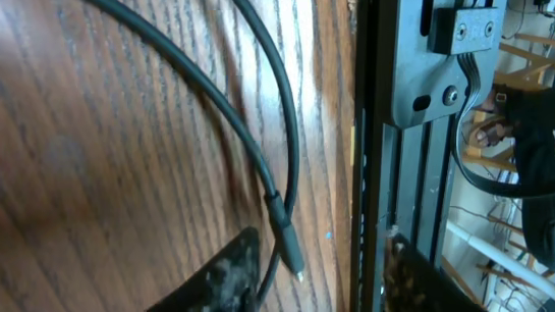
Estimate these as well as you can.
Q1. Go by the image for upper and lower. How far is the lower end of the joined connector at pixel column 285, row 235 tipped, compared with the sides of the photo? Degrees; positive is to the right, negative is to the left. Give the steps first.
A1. Ends: lower column 300, row 279; upper column 270, row 194
Result: 20

